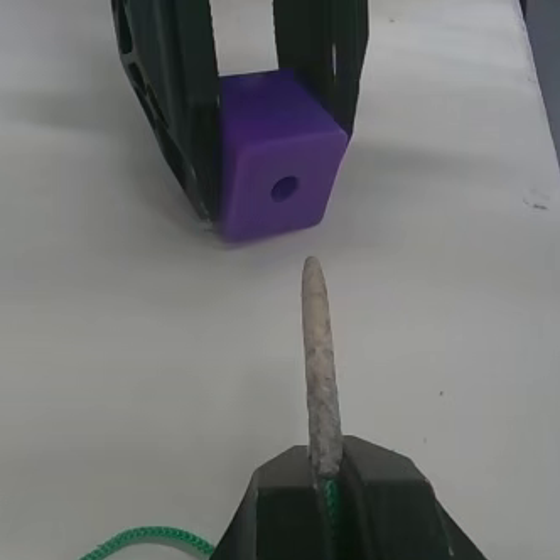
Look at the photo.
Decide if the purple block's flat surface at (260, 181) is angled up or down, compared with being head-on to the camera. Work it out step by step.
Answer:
Normal (right, down, forward): (0.41, 0.72, -0.57)
Result: Down
